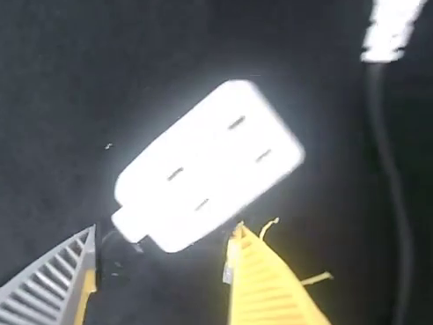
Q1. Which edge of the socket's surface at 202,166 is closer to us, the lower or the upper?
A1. the upper edge

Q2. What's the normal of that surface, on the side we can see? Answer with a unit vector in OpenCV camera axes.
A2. (0.13, 0.15, -0.98)

